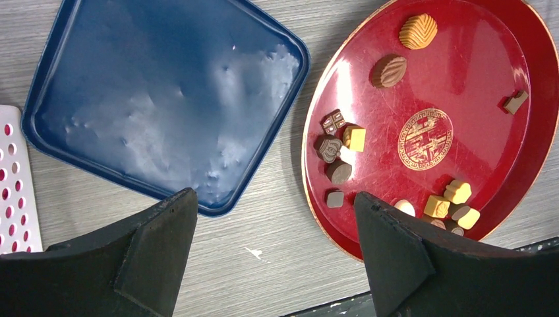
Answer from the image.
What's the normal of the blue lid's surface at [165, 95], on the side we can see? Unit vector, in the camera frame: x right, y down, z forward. (0.21, 0.29, -0.93)
